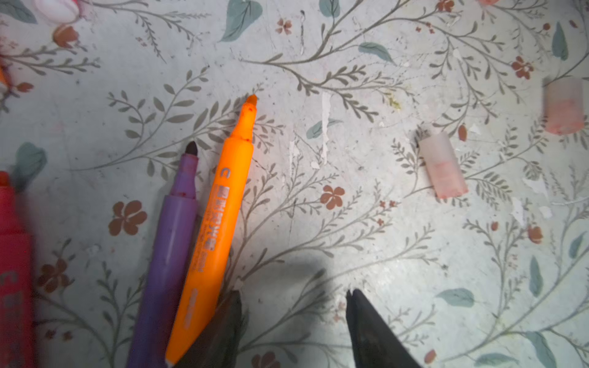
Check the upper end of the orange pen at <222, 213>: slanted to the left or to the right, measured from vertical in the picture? Right.
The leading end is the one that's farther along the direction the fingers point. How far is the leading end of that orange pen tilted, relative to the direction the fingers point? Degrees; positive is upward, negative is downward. 49
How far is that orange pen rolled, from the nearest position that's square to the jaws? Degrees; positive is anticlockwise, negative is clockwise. -15
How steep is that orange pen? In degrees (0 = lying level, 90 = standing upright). 4°.
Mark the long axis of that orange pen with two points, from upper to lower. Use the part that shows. <253, 94> and <183, 364>
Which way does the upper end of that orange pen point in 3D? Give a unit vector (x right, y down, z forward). [0.19, -0.95, 0.24]
